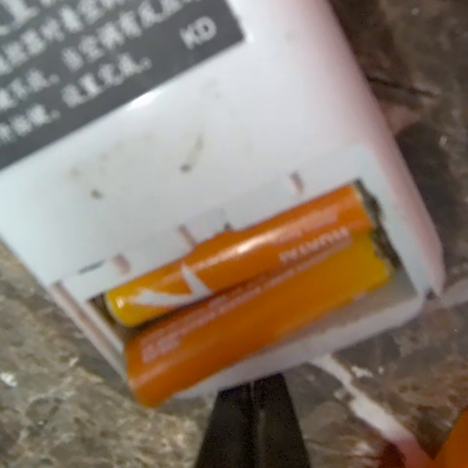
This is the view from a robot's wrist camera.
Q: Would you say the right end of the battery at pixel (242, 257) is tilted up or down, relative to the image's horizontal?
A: up
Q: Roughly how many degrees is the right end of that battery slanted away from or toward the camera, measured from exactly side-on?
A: 21° toward the camera
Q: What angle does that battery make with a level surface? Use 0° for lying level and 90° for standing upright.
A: 0°
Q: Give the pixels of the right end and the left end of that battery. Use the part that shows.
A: (367, 202) and (108, 315)
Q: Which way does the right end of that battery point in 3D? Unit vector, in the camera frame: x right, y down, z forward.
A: [0.87, -0.36, -0.34]
